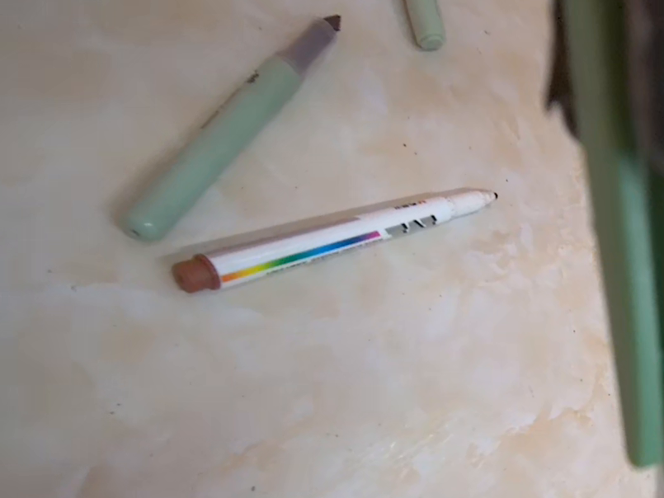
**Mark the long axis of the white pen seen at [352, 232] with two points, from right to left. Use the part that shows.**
[495, 192] and [176, 283]

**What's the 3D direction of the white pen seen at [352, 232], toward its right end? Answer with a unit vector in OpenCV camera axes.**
[0.80, -0.31, 0.52]

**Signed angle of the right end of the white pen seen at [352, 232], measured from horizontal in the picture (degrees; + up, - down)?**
16

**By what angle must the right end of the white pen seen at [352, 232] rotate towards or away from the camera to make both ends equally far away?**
turn it 35 deg towards the camera

